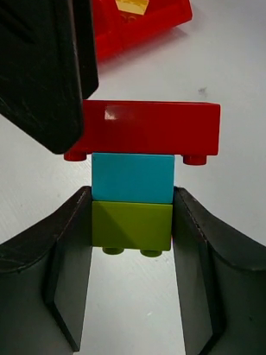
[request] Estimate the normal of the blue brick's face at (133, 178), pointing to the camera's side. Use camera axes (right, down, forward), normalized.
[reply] (-0.08, 0.23, -0.97)
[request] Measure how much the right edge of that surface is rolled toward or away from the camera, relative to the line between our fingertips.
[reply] Toward by 4°
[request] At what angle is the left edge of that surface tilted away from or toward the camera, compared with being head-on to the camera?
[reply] Away by 5°
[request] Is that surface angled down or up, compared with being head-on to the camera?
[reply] Down
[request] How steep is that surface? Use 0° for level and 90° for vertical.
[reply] 40°
